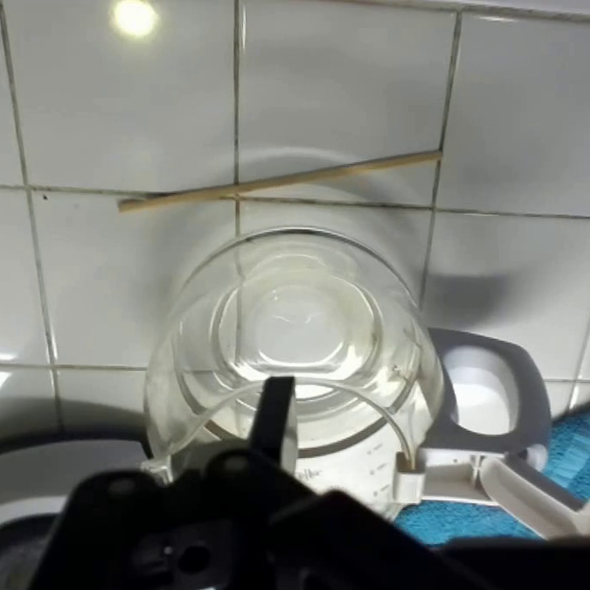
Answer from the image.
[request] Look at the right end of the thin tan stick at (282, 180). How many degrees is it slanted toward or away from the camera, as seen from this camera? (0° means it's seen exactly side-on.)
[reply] Toward by 3 deg.
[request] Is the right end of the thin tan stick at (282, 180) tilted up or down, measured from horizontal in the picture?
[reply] Up.
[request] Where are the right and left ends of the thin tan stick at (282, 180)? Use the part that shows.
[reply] (441, 154) and (118, 208)
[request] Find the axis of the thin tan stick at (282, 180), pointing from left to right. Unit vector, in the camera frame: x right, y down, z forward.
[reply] (0.98, -0.17, -0.07)
